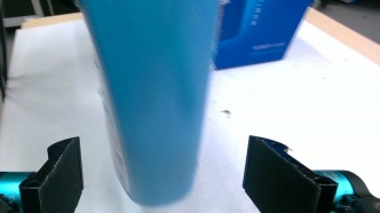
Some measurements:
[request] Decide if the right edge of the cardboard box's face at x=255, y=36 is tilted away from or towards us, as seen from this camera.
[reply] Away
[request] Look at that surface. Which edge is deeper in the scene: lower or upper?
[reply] Lower
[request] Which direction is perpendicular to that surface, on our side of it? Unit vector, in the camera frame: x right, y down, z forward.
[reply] [0.35, 0.65, -0.68]
